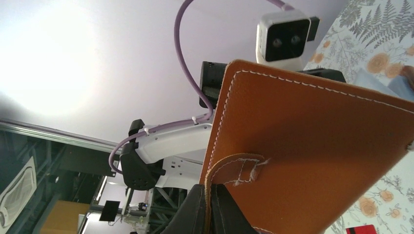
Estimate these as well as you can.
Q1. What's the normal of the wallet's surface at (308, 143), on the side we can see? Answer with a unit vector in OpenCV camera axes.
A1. (-0.09, 0.46, -0.88)

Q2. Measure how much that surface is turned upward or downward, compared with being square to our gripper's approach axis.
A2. 3 deg down

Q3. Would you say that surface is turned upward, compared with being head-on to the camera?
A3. no

